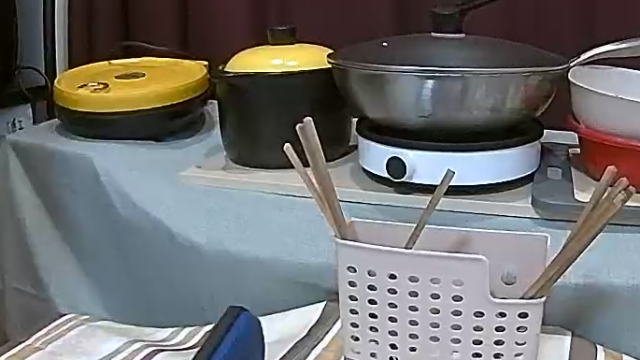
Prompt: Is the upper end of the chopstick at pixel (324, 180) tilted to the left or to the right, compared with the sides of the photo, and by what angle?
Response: left by 20°

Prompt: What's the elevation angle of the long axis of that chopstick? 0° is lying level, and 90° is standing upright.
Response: 71°

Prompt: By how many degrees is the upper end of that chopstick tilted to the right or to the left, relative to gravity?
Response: left by 18°

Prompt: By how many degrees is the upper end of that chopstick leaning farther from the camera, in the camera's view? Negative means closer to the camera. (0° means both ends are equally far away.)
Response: -12

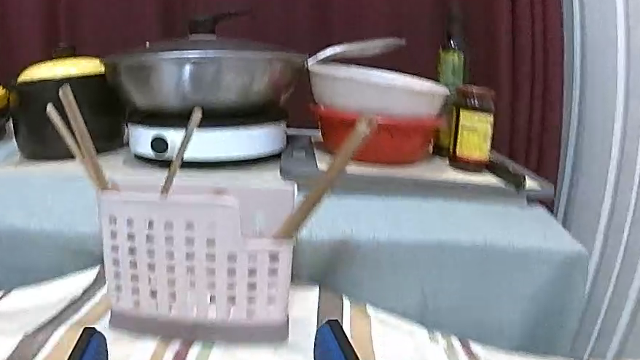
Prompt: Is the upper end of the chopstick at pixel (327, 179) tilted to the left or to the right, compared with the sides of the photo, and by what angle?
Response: right by 36°

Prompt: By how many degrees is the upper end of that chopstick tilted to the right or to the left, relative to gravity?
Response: right by 30°

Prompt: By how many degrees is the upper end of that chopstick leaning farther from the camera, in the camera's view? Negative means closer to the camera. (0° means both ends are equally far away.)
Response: -32

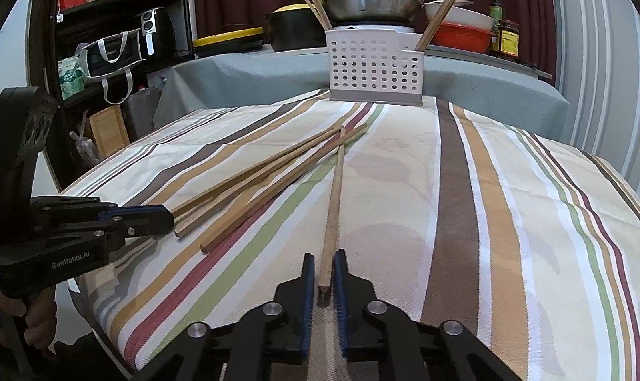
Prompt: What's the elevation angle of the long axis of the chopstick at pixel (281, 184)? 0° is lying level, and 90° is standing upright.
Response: 0°

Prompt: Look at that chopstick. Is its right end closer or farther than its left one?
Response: farther

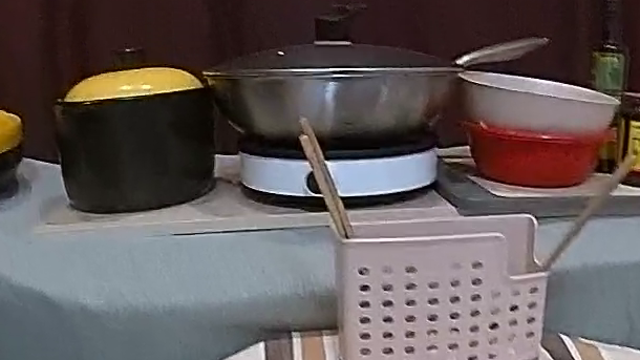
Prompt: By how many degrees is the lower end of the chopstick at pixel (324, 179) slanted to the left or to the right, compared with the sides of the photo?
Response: right by 22°

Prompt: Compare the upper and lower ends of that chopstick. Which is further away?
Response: lower

